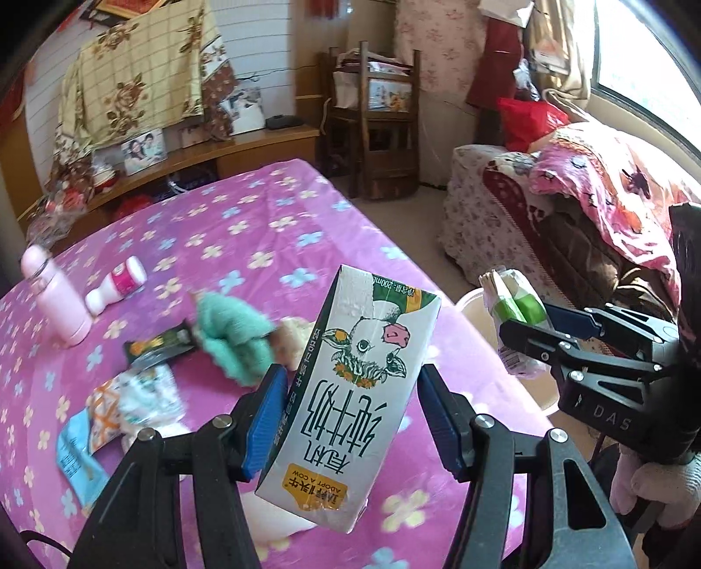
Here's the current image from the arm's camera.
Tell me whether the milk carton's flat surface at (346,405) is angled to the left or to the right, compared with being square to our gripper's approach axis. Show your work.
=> Normal (right, down, forward): (-0.11, -0.33, -0.94)
Fingers: (-0.01, -0.21, 0.98)
Result: Left
